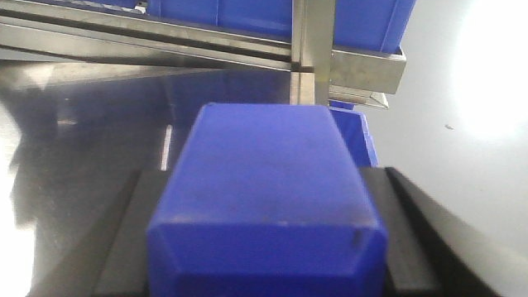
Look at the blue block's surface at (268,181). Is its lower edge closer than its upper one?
yes
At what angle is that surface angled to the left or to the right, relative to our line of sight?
left by 3°
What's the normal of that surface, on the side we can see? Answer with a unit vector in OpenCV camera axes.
x=-0.03, y=-0.87, z=-0.49
